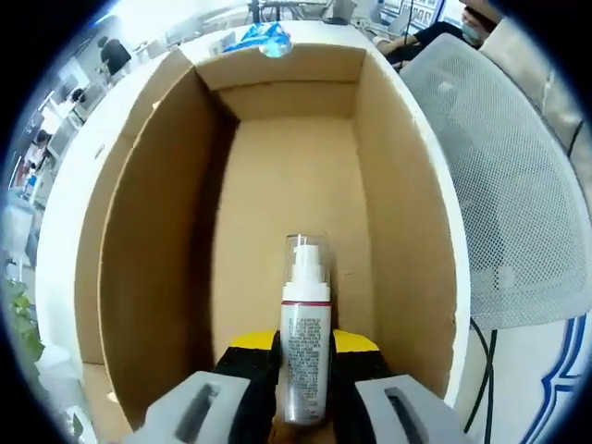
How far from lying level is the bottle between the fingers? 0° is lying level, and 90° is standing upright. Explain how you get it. Ends: upper column 305, row 235; lower column 305, row 425
Axis, lower to upper (right, down, forward): (0.02, -0.87, 0.49)
Up: (-0.02, -0.33, -0.94)
Result: 10°
